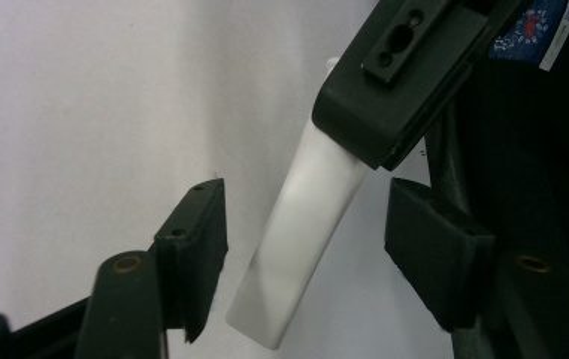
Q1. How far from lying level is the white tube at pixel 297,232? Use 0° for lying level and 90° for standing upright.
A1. 23 degrees

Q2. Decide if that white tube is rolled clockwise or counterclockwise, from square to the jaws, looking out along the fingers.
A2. Clockwise

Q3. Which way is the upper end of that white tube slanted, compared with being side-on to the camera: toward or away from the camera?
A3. Toward

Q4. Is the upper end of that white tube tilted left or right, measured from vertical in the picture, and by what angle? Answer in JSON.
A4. {"direction": "right", "degrees": 25}

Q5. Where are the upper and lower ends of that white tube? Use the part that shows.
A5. 342,134 and 249,338

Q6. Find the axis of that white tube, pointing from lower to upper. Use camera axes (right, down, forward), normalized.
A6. x=0.39, y=-0.90, z=-0.21

